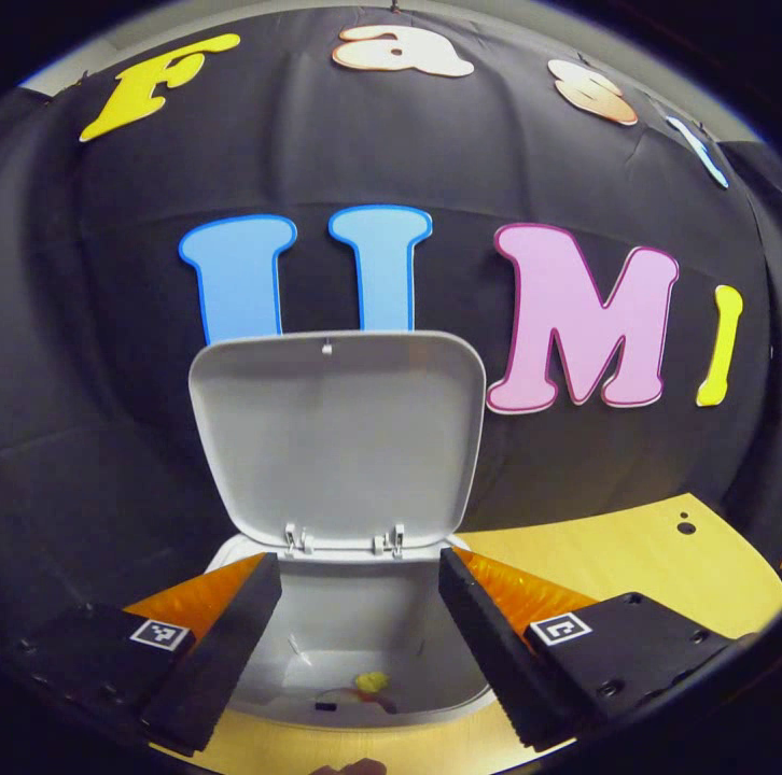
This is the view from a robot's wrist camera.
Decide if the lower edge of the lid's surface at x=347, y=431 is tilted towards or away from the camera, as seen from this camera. Away from the camera.
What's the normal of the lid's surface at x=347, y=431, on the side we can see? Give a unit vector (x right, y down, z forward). x=0.04, y=0.37, z=-0.93
